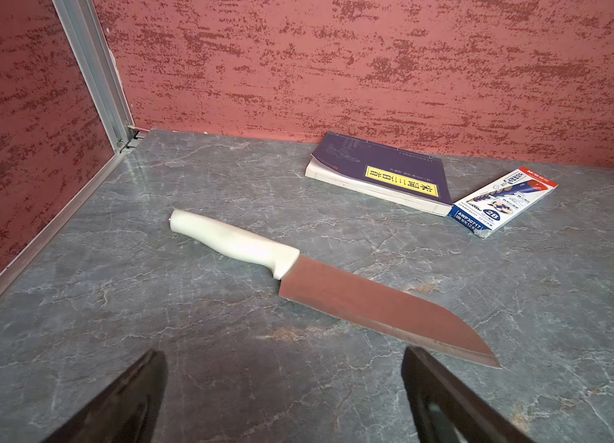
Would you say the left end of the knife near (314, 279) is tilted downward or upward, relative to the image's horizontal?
upward
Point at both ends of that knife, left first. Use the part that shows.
(170, 215) and (502, 361)
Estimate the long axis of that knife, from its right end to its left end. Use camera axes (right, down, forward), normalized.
(-0.93, -0.36, 0.05)
